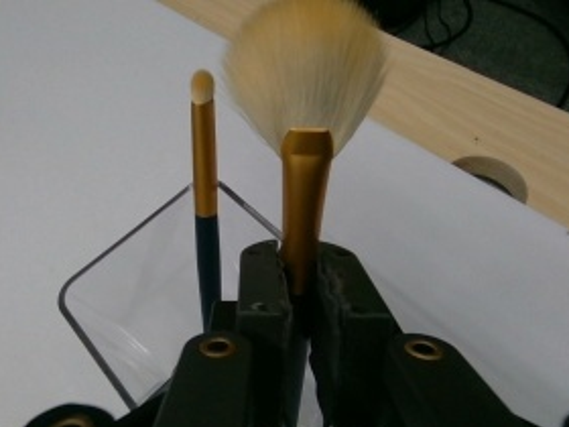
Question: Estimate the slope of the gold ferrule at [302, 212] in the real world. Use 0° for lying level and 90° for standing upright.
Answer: 52 degrees.

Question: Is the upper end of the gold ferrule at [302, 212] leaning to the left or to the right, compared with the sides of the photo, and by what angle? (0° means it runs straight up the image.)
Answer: To the right by 6 degrees.

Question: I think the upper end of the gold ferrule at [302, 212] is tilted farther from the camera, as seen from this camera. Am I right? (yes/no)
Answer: No.

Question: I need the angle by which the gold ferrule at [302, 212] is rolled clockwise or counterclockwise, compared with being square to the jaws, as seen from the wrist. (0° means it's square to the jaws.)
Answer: Clockwise by 3 degrees.

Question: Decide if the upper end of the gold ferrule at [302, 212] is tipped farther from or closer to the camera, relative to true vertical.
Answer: Farther from the camera.

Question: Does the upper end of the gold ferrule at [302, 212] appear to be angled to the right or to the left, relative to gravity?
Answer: To the right.

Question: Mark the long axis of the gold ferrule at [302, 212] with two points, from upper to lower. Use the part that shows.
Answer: [311, 128] and [294, 293]

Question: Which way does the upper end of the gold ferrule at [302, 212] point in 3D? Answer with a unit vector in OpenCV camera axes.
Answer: x=0.08, y=-0.94, z=-0.32

